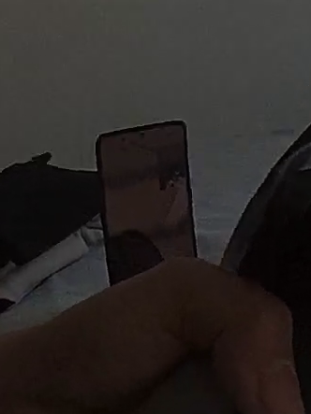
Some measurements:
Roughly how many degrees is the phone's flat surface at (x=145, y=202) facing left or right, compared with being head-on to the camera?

Right by 9 degrees

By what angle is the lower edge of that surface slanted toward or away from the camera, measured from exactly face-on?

Toward the camera by 7 degrees

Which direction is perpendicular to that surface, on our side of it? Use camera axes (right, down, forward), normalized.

x=0.17, y=-0.11, z=-0.98

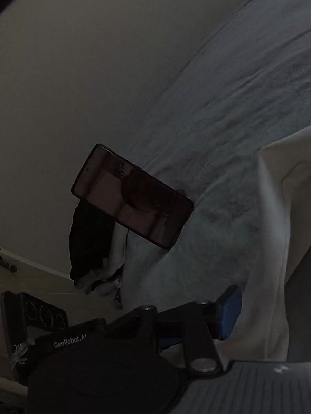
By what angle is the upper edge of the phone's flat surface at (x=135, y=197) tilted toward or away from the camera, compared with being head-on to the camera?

Toward the camera by 1 degree

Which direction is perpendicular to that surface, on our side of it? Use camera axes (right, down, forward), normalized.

x=0.00, y=0.06, z=-1.00

